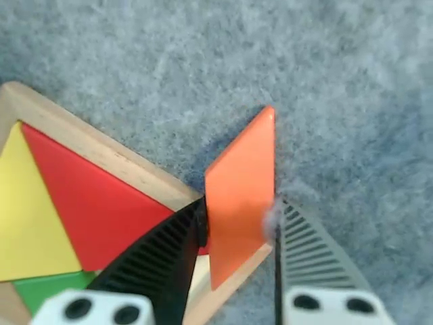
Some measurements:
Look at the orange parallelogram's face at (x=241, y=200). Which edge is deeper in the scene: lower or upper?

Lower.

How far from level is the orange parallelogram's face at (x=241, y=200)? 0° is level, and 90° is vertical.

4°.

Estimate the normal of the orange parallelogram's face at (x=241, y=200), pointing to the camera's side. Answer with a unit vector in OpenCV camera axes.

[-0.03, 0.35, -0.94]

